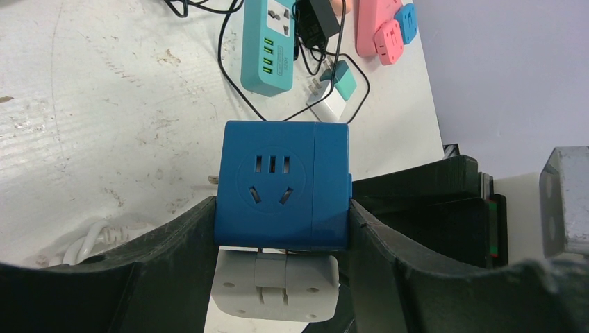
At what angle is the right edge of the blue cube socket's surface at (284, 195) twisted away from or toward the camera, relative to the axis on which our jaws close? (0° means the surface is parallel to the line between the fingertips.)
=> 2° toward the camera
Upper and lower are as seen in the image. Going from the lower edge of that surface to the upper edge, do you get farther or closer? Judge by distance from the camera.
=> farther
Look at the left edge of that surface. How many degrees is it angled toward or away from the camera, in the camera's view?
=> 4° away from the camera
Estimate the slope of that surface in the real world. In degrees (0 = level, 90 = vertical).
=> 49°
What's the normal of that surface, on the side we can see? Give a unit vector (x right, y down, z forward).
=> x=-0.03, y=-0.33, z=-0.95
